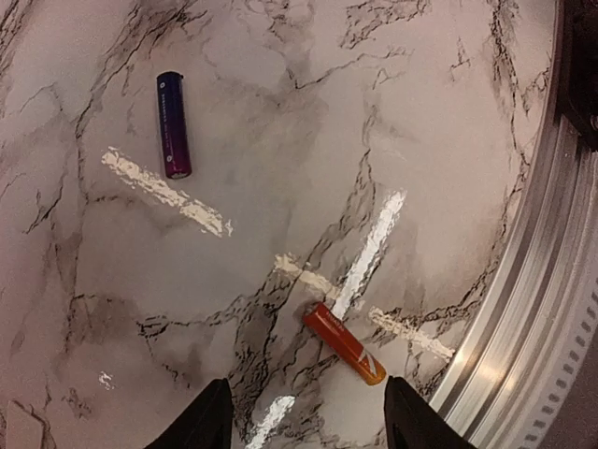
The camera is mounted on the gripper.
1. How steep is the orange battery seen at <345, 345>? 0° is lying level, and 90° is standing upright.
0 degrees.
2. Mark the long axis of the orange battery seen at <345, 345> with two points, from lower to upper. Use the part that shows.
<381, 381> and <310, 309>
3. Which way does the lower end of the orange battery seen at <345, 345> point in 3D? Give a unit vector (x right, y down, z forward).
[0.66, 0.75, 0.06]
